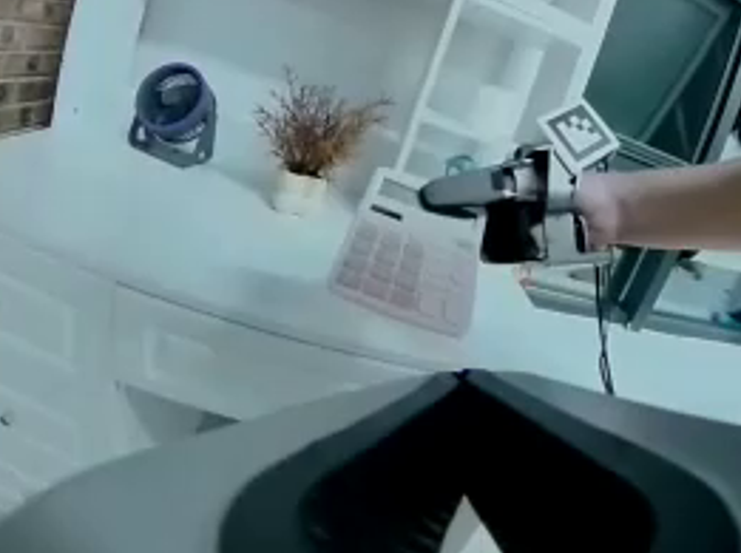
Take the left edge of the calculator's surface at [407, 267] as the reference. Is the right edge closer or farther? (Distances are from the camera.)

farther

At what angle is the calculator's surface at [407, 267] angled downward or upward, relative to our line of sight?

upward by 33°

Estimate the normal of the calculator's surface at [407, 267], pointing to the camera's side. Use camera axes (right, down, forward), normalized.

x=0.16, y=-0.51, z=-0.85

